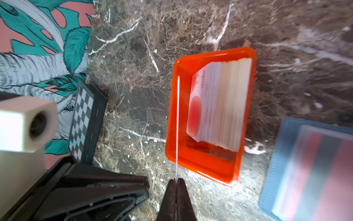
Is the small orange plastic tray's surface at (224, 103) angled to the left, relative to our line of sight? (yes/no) yes
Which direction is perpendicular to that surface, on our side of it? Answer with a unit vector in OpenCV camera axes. (-0.62, -0.04, -0.79)
